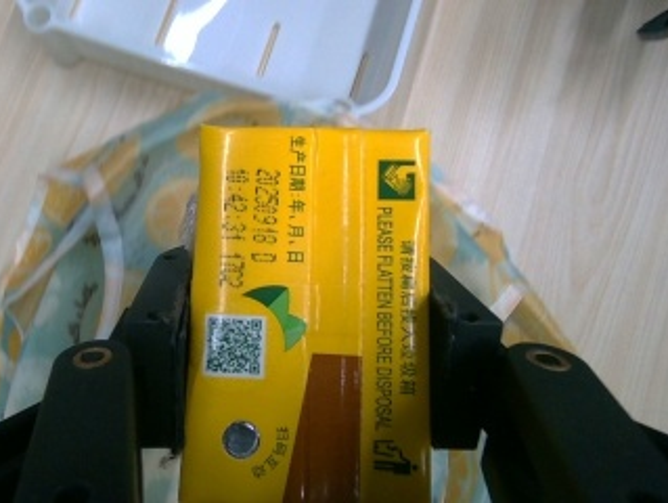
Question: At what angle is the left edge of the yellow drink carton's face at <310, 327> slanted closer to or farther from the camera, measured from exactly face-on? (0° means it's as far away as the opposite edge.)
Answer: 8° closer

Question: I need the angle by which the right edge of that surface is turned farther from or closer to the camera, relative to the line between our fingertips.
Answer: 1° farther

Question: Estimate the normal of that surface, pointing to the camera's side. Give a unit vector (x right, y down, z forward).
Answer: x=0.19, y=-0.13, z=-0.97

